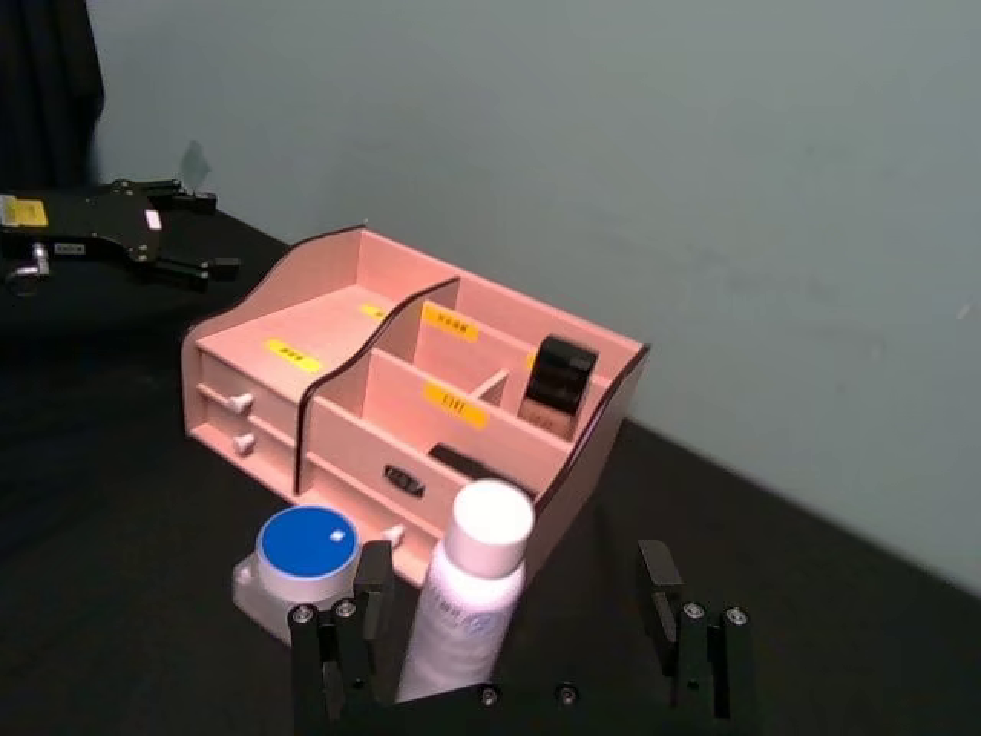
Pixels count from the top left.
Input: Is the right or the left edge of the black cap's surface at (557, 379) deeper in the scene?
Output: the left edge
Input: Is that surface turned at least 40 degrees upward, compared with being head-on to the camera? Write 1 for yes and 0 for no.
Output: 0
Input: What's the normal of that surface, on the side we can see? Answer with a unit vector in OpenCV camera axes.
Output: [-0.33, 0.41, -0.85]
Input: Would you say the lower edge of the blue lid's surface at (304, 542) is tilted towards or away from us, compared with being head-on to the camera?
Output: towards us
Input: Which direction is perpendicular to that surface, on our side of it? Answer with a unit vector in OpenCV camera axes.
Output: [0.20, -0.84, -0.51]
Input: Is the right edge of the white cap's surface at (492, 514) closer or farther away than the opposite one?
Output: farther away
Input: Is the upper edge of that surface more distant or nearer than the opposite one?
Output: more distant
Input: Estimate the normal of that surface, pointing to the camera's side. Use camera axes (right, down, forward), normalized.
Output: [0.16, -0.72, -0.67]
